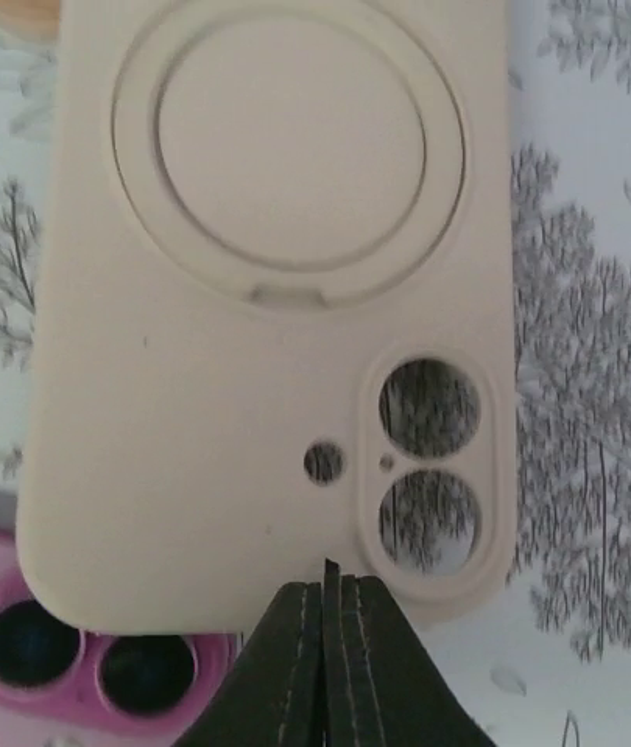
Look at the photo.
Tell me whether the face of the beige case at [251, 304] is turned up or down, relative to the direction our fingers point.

Up

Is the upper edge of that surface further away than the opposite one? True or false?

True

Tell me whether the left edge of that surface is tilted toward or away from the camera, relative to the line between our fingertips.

Toward

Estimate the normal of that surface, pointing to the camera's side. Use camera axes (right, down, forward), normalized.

(0.20, -0.13, -0.97)

